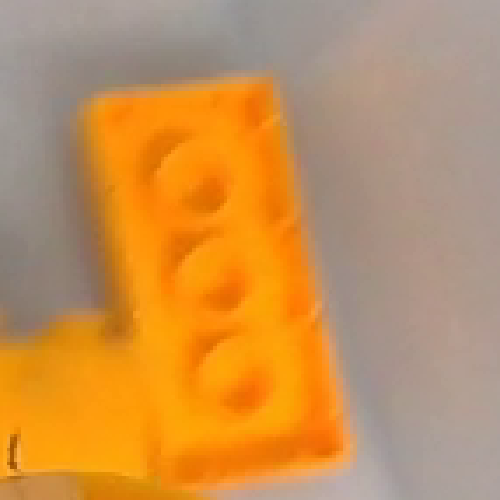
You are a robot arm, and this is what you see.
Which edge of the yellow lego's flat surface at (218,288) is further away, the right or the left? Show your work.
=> Normal (right, down, forward): x=0.28, y=-0.27, z=-0.92
Result: right
